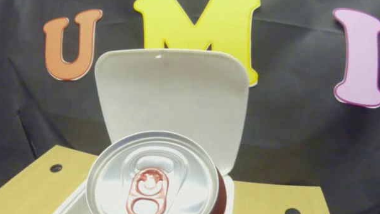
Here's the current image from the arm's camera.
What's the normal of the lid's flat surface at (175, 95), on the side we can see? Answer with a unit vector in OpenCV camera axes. [-0.15, 0.43, -0.89]
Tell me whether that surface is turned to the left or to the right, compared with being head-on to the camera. left
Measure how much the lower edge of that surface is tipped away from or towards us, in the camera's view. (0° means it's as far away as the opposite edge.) away by 23°
